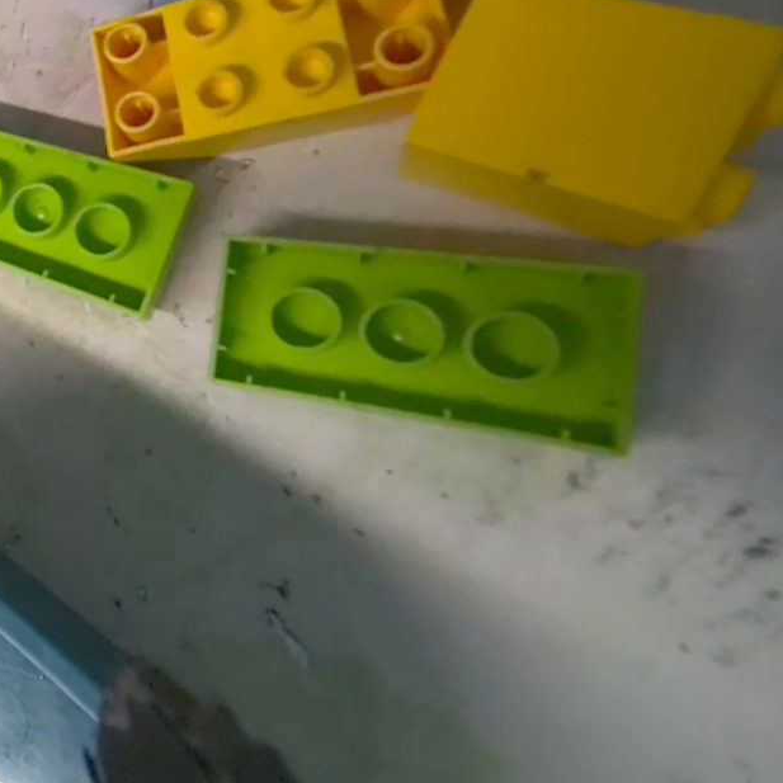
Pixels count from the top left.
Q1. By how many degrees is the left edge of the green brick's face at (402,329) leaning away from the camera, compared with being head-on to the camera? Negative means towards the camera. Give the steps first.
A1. Normal (right, down, forward): [0.04, 0.02, -1.00]
Result: -3

